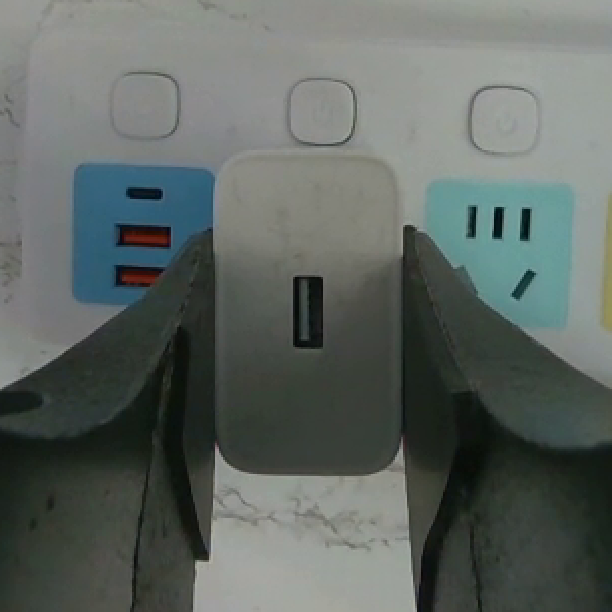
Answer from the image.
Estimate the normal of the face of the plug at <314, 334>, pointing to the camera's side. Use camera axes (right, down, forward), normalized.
(0.00, 0.12, -0.99)
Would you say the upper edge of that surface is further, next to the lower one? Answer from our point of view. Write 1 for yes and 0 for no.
0
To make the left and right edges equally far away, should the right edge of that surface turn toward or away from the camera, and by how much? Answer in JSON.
{"turn": "none", "degrees": 0}
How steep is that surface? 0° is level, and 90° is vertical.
9°.
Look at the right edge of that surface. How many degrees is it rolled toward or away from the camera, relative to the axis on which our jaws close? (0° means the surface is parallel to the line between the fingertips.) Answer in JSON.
{"direction": "away", "degrees": 2}
